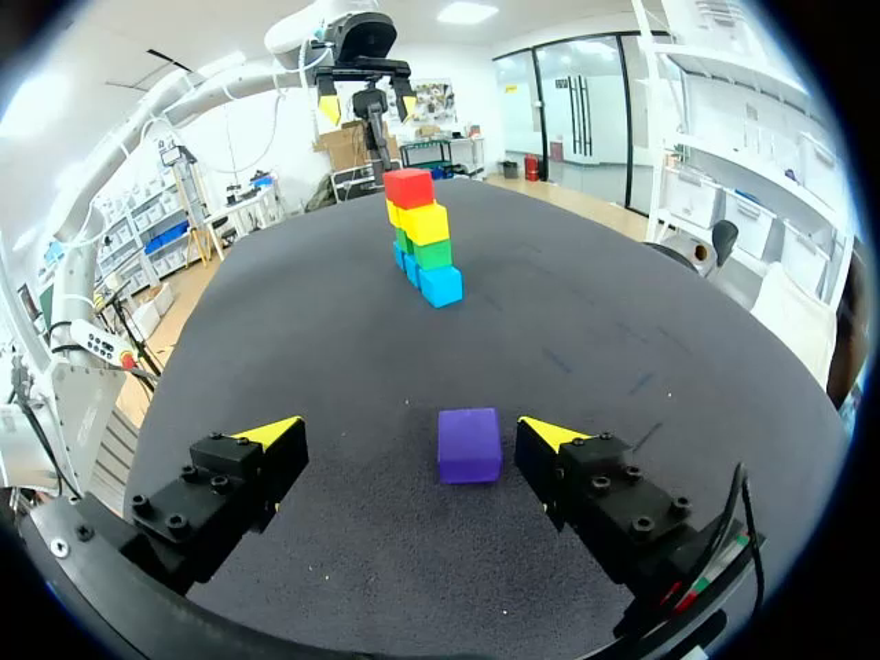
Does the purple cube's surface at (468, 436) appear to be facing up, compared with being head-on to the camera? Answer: yes
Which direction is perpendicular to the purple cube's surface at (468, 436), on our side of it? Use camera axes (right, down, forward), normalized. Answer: x=-0.09, y=-0.75, z=-0.66
